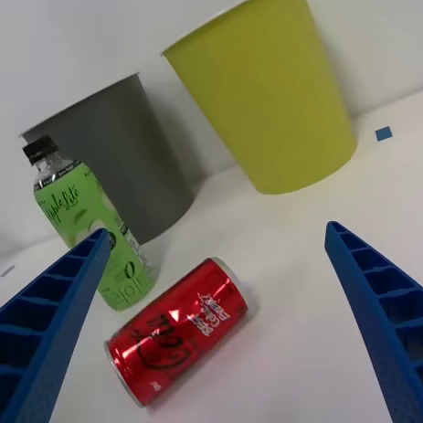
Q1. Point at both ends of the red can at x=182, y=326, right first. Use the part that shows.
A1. x=236, y=278 and x=120, y=380

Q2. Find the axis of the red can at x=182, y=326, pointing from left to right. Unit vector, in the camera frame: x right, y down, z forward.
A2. x=0.78, y=-0.59, z=0.21

